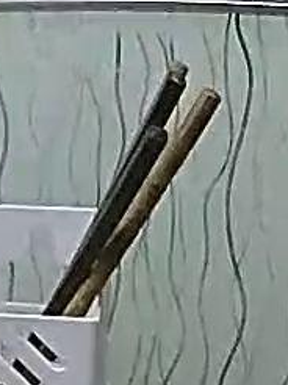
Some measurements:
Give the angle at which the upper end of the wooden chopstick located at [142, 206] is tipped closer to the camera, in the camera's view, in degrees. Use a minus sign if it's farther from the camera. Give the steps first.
Ends: upper [214, 89]; lower [69, 321]
Axis, lower to upper (right, down, forward): x=0.50, y=-0.78, z=-0.37
Result: 23
